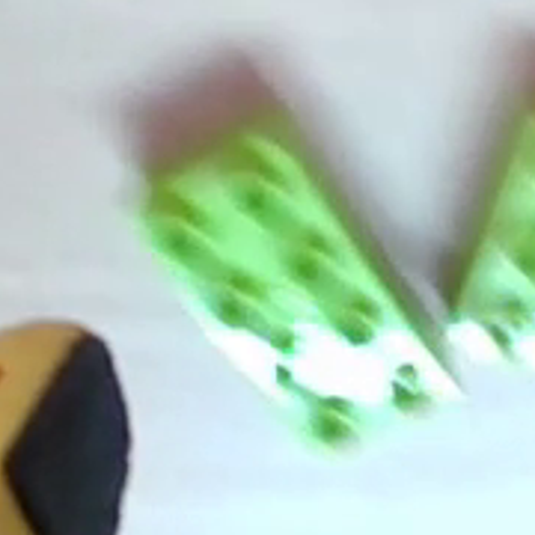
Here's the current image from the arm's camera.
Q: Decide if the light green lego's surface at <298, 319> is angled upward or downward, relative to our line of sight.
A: down
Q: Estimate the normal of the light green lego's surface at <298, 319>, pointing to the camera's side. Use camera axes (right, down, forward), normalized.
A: [-0.01, 0.53, -0.85]
